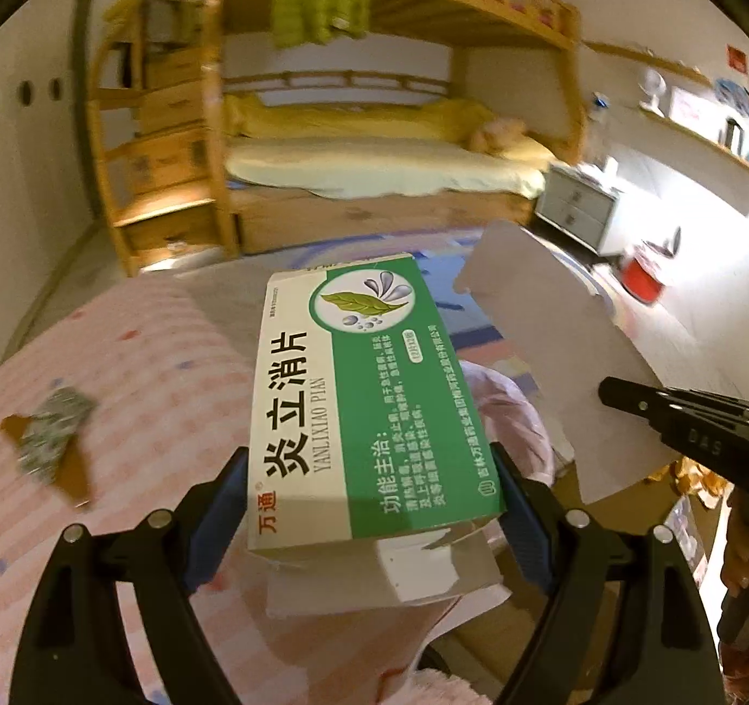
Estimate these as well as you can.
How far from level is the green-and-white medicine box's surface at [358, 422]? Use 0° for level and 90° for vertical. 8°
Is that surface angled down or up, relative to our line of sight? up
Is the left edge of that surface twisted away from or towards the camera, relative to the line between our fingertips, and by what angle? away from the camera by 5°
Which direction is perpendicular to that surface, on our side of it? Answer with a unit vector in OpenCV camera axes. (-0.06, -0.71, -0.71)
